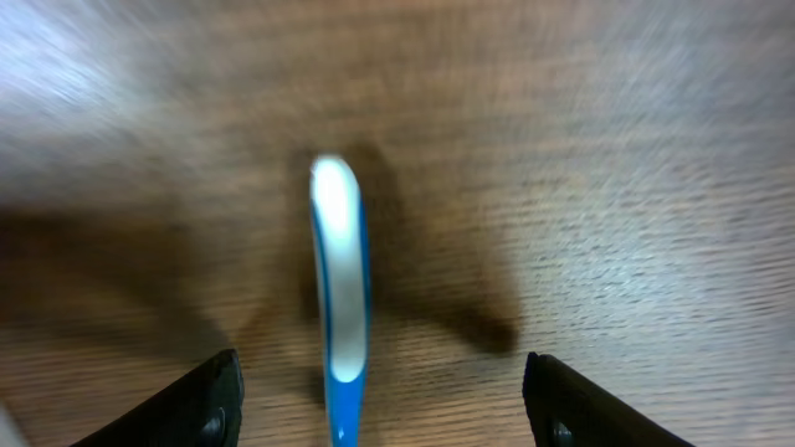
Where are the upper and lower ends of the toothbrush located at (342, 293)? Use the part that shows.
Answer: (337, 156) and (347, 446)
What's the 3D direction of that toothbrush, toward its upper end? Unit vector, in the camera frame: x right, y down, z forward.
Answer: (0.03, -0.92, -0.40)
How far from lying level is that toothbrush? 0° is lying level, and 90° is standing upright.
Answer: 3°
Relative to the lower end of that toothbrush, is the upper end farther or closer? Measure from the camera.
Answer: closer
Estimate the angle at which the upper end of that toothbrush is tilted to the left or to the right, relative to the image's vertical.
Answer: left by 2°
